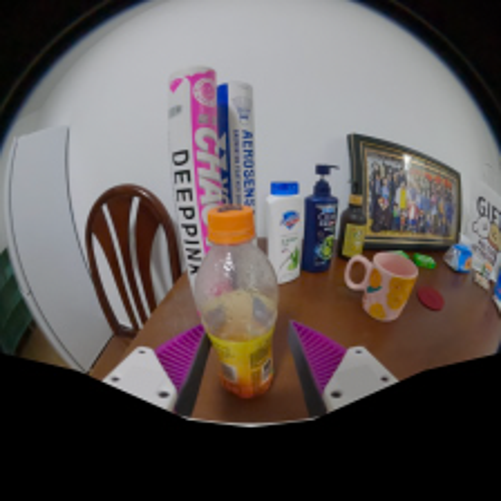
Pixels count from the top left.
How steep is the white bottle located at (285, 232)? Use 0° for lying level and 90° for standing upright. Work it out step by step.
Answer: Ends: upper (283, 181); lower (286, 282)
Axis, lower to upper (right, down, forward): (-0.09, -0.90, -0.42)
Up: (-0.06, -0.90, -0.43)
Result: 88°.
